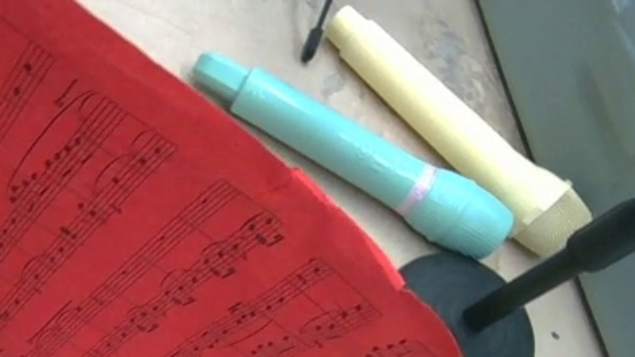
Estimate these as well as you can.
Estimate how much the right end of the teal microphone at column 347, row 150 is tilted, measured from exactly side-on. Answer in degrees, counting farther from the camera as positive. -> 3
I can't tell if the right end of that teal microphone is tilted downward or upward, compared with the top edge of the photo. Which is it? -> Down
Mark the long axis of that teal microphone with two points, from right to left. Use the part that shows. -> column 503, row 242 and column 197, row 62
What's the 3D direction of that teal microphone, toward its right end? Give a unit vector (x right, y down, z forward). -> x=0.85, y=0.52, z=0.04
